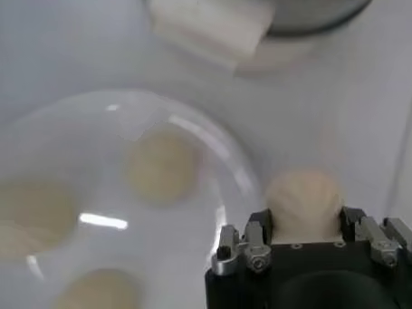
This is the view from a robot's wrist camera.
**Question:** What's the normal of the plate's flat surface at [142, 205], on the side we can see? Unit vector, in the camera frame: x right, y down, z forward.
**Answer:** [0.08, 0.00, -1.00]

